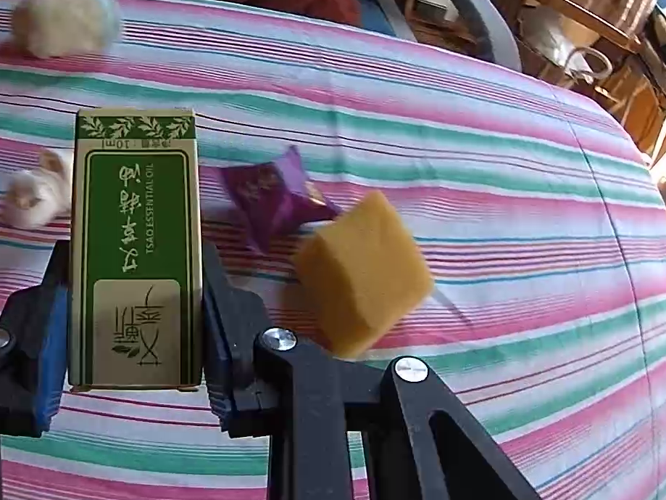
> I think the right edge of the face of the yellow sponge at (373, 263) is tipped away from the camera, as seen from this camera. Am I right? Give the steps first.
Normal (right, down, forward): [0.42, -0.45, -0.79]
Result: yes
